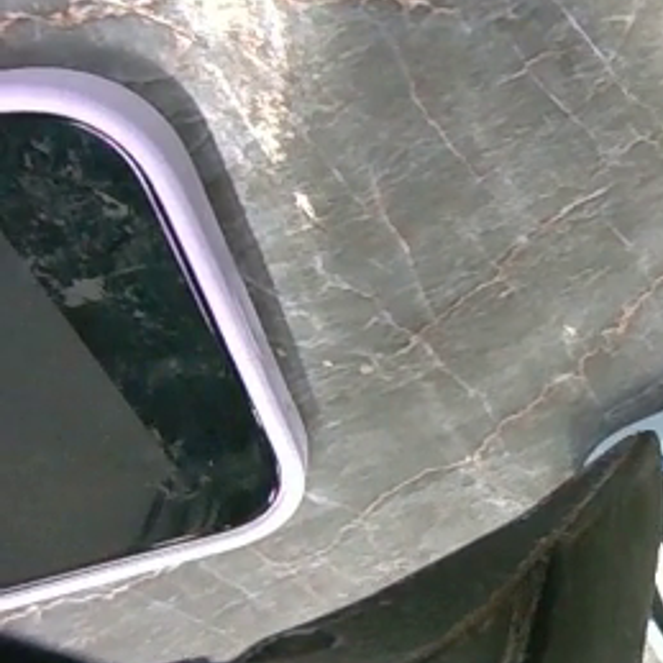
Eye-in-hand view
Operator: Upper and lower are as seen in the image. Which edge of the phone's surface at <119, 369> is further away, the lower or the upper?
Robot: The lower edge
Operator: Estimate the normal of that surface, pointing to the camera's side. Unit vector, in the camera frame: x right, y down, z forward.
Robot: x=-0.06, y=0.46, z=-0.88
